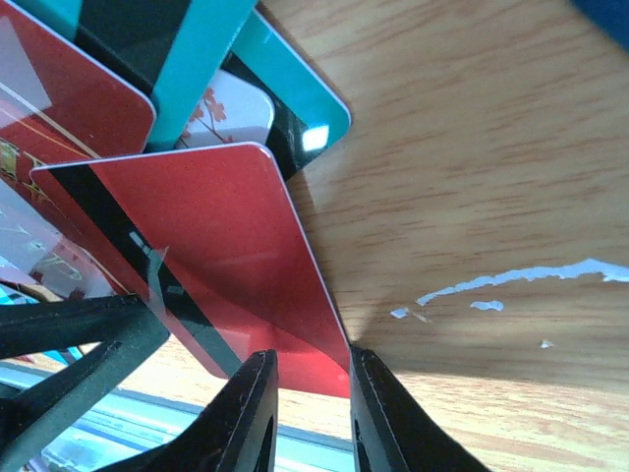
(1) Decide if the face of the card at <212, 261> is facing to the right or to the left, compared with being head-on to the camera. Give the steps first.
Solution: Normal (right, down, forward): (-0.26, 0.70, -0.66)
Result: left
